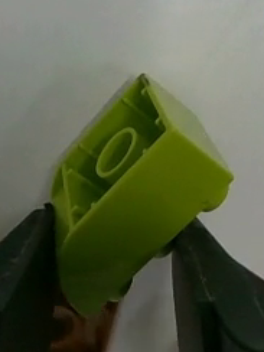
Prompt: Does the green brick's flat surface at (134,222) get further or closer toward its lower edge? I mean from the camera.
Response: Further

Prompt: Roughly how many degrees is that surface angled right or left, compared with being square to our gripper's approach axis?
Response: 4 degrees right

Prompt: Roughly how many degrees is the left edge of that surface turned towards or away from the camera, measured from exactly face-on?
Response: 5 degrees towards

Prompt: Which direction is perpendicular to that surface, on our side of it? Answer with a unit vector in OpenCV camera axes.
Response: [0.06, 0.52, -0.85]

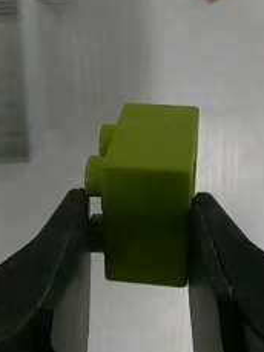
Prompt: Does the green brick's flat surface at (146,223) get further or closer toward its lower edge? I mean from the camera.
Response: Further

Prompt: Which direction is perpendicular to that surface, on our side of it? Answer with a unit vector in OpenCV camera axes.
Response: [-0.14, 0.55, -0.82]

